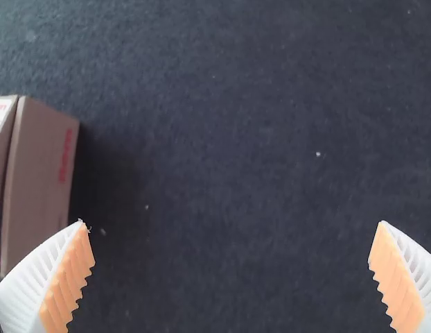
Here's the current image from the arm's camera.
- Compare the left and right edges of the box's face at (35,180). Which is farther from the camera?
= Right.
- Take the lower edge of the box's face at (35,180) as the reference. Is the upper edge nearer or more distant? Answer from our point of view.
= Nearer.
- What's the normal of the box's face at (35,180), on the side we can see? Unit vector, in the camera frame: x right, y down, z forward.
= x=0.99, y=0.09, z=-0.13
